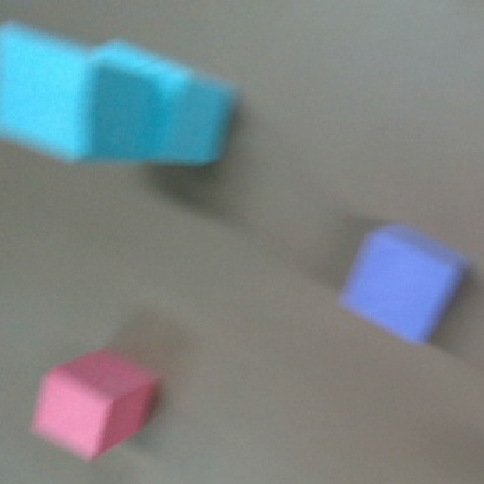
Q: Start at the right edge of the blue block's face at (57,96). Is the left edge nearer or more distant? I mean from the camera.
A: more distant
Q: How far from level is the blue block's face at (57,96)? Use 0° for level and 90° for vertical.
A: 5°
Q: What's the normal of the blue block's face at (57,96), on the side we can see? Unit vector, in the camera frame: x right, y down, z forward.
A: [-0.46, 0.19, -0.86]
